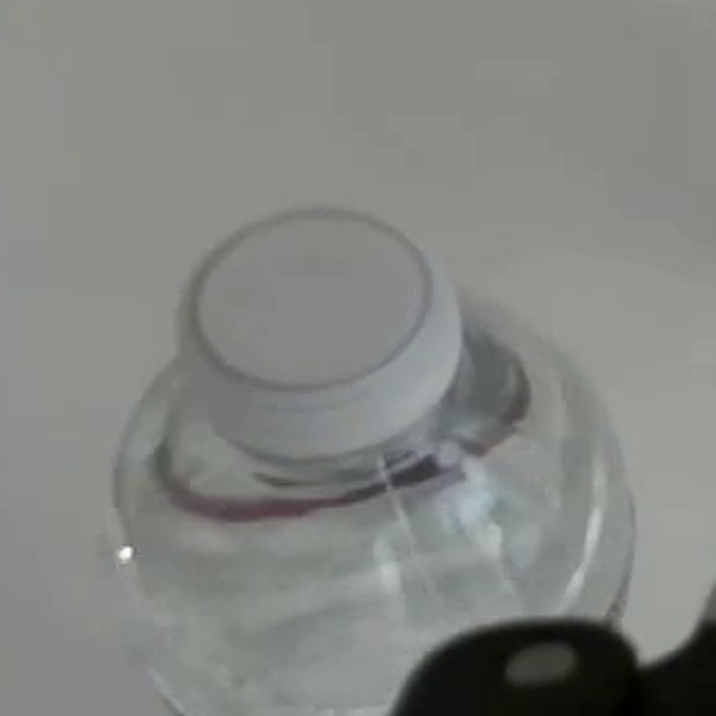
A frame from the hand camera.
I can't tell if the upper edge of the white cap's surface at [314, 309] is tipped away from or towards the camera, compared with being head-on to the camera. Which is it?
away
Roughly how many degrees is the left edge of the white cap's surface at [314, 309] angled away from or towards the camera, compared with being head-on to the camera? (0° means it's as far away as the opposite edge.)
away by 11 degrees
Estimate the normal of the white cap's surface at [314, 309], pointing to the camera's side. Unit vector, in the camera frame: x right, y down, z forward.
[-0.15, -0.48, -0.87]
